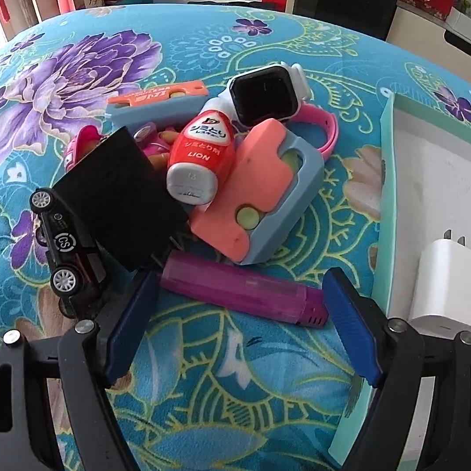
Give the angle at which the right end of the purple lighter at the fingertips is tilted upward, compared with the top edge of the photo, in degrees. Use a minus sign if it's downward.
-16
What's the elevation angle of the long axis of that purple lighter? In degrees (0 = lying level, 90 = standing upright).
1 degree
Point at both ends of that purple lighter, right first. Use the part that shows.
(328,312) and (164,266)
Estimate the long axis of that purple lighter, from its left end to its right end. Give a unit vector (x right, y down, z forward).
(0.96, 0.27, -0.08)
